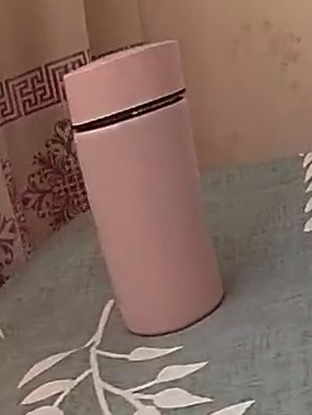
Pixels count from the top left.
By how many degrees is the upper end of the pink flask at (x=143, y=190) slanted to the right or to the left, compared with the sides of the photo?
left by 12 degrees
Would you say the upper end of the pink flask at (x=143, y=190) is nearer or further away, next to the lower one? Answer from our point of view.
nearer
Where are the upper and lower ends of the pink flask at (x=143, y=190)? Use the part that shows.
(x=118, y=50) and (x=178, y=330)
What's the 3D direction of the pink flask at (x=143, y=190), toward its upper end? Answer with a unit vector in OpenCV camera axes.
x=-0.25, y=-0.93, z=-0.26
